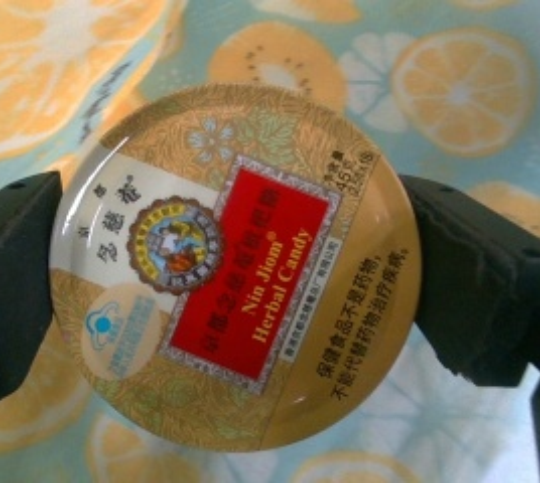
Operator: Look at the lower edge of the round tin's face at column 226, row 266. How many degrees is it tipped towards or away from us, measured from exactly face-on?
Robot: Away by 5 degrees
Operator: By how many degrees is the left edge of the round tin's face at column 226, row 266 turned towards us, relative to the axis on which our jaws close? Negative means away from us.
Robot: 0
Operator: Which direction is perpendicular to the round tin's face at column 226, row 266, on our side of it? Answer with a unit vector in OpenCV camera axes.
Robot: x=0.17, y=0.03, z=-0.99
